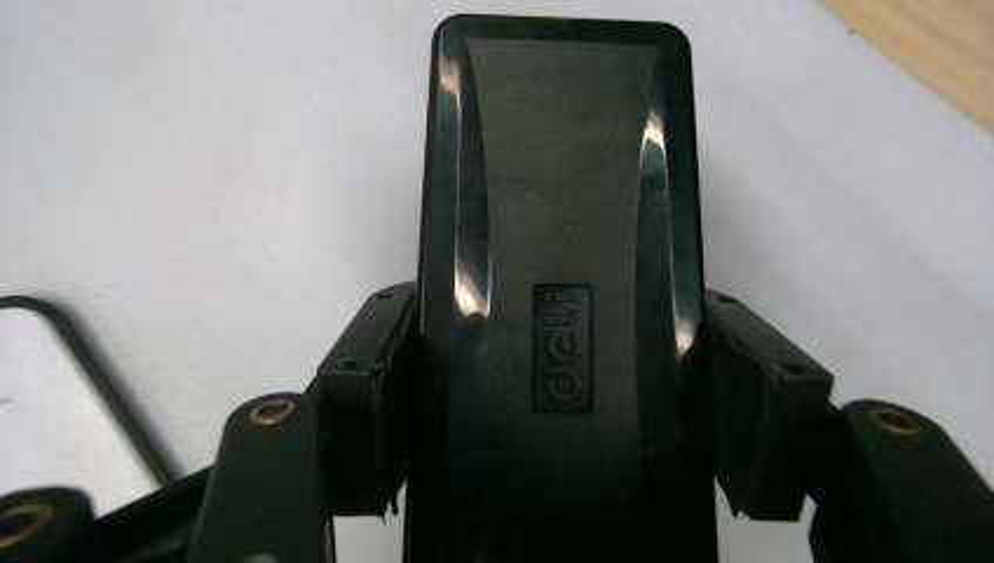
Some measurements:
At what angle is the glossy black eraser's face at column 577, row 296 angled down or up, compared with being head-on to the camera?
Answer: 8° up
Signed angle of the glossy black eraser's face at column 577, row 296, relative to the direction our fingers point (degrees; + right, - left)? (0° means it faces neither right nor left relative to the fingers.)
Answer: -1
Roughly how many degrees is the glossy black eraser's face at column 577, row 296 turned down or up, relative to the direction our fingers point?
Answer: 28° up
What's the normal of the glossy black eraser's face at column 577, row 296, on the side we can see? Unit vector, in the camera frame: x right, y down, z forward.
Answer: x=0.00, y=-0.17, z=-0.99
